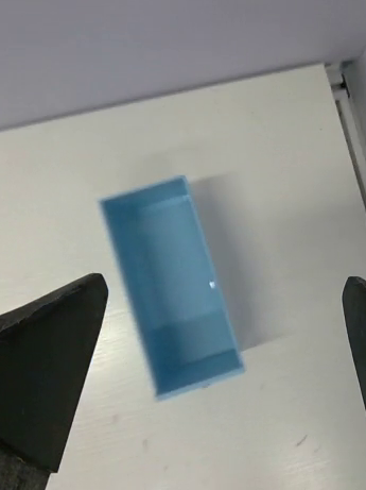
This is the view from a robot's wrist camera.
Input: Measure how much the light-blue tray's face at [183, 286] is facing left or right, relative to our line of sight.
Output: Left by 3 degrees.
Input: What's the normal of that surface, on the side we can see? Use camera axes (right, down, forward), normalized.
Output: x=-0.05, y=-0.06, z=-1.00
